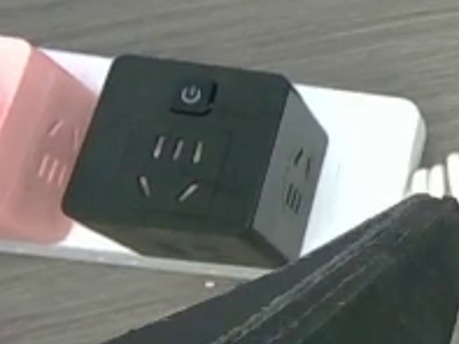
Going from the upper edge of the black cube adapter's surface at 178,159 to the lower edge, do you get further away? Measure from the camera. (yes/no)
no
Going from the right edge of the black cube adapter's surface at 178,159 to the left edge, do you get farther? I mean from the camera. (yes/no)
yes
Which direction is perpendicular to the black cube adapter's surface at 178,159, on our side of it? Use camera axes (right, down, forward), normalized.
(-0.27, -0.27, -0.92)
